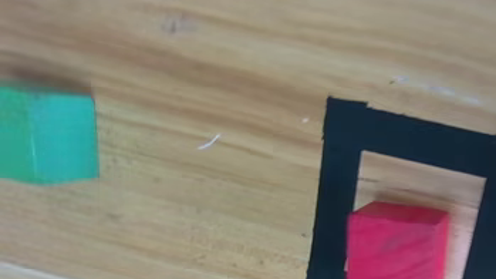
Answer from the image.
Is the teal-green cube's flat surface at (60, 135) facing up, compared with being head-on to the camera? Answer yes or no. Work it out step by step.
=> Normal (right, down, forward): (0.89, 0.13, -0.44)
Result: no
